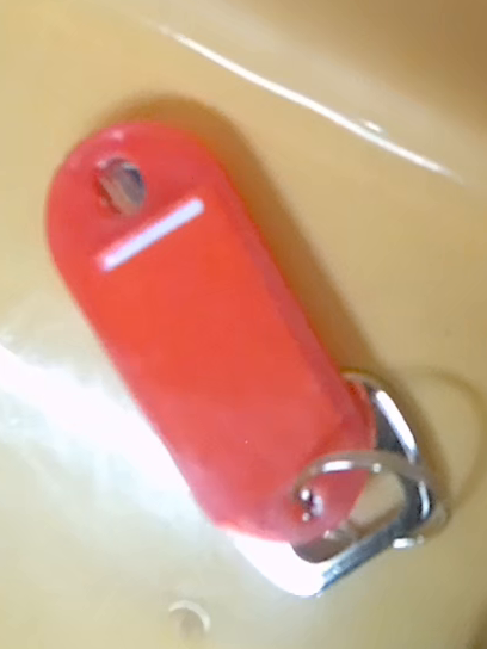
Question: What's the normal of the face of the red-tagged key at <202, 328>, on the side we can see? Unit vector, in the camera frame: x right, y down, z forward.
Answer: x=-0.33, y=0.29, z=-0.90

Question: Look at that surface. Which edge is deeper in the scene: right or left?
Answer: Left.

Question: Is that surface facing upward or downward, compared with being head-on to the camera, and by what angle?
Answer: 19 deg down.

